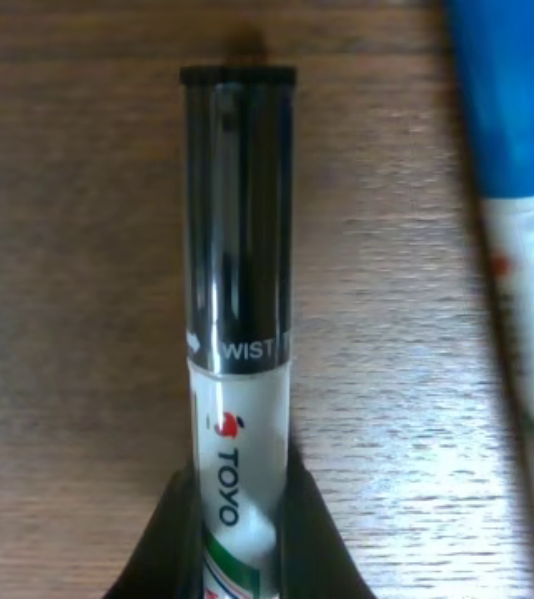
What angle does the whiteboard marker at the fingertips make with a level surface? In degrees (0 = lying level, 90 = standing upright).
7°
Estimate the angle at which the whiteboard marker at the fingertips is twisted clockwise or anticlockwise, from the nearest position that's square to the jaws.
1° anticlockwise
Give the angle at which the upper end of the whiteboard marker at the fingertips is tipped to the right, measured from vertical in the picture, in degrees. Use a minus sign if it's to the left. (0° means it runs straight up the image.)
-1
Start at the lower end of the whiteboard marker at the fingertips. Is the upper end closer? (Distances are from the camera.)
yes
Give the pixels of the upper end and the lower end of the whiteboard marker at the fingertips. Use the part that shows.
(233, 65) and (240, 598)
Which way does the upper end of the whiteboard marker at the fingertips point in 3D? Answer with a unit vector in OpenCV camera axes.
x=0.00, y=-0.97, z=-0.24
